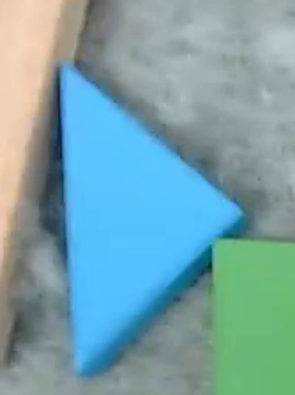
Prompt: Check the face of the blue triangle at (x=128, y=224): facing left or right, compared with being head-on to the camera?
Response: Left

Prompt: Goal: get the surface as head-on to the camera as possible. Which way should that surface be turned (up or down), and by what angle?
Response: Turn it down by 18°

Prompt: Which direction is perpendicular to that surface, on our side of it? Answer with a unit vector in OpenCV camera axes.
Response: (-0.17, -0.33, -0.93)

